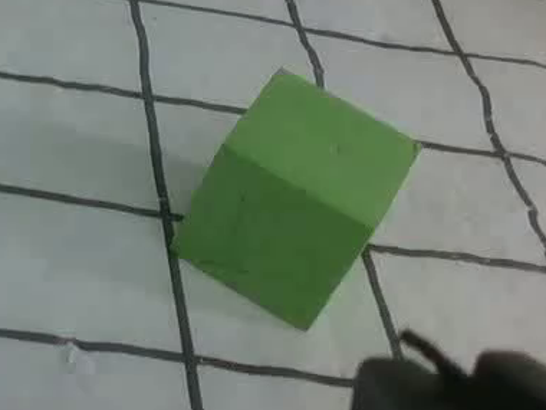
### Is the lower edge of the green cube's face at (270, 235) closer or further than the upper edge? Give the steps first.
Normal (right, down, forward): [-0.34, 0.54, -0.77]
Result: further

